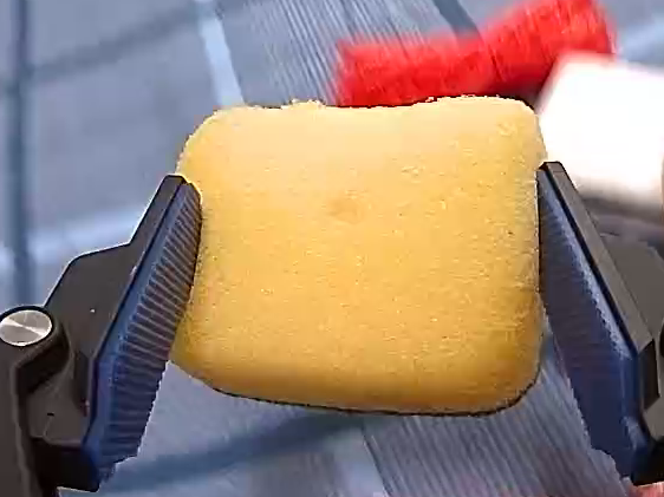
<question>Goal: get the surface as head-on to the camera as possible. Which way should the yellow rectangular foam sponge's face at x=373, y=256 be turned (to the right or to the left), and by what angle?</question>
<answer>turn it 7° right</answer>
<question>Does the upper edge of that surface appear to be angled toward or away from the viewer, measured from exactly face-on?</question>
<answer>away</answer>
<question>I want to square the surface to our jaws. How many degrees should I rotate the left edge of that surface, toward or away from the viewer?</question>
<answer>turn it 9° toward the viewer</answer>
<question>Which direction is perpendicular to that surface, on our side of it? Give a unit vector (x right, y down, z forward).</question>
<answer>[-0.17, -0.36, -0.92]</answer>
